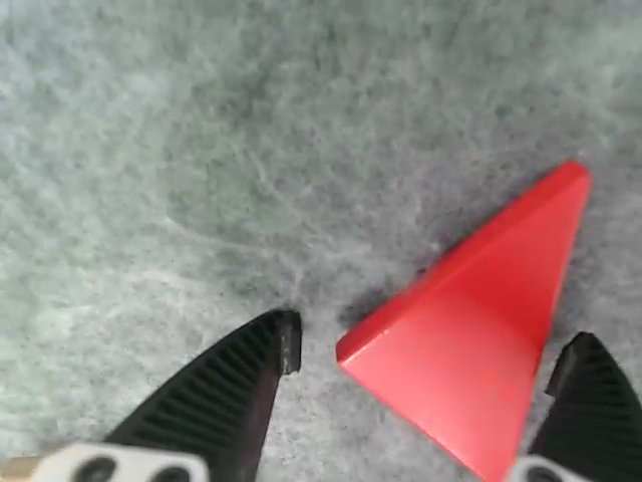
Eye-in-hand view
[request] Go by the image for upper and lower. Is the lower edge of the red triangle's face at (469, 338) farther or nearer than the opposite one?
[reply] farther
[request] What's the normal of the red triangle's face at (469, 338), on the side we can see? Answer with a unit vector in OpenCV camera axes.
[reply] x=-0.06, y=0.41, z=-0.91
